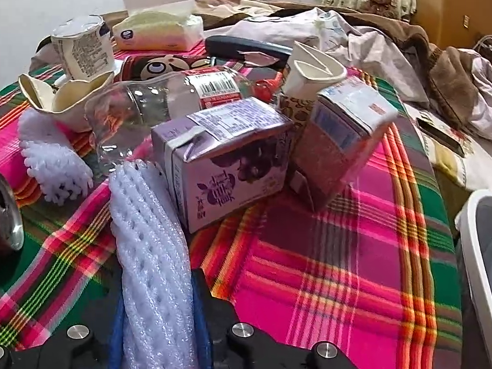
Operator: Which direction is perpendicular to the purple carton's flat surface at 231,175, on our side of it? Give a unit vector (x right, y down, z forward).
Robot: (0.60, 0.53, -0.59)
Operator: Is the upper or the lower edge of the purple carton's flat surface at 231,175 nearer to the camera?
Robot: Upper.
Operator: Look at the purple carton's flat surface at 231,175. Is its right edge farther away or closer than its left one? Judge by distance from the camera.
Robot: Farther away.
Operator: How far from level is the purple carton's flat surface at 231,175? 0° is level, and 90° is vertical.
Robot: 86°.
